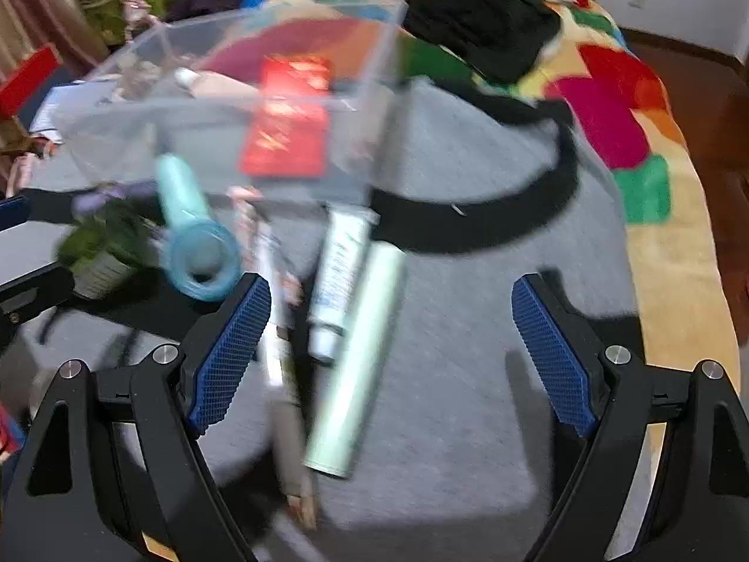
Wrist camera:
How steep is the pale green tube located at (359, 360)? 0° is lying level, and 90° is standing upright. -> 0°
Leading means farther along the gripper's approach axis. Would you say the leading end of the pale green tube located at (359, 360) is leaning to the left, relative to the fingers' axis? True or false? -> False
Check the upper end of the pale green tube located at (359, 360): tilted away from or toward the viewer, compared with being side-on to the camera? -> Away
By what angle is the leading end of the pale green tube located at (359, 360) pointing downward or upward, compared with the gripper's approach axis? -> 30° up
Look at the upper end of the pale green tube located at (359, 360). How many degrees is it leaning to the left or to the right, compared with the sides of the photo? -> 16° right
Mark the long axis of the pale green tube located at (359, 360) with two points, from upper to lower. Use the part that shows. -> (391, 244) and (325, 473)
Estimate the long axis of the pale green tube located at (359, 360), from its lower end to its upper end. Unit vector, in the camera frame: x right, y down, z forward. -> (0.24, -0.84, 0.49)
